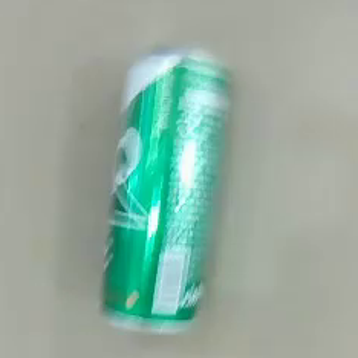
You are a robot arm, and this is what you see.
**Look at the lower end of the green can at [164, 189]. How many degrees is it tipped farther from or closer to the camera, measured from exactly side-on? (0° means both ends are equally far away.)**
2° farther from the camera

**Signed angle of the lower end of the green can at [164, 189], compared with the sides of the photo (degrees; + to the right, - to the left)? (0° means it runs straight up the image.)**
-7

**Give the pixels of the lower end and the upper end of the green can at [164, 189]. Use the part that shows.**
[146, 330] and [178, 48]

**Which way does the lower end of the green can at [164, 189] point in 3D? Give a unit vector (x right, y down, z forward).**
(-0.12, 0.99, 0.01)

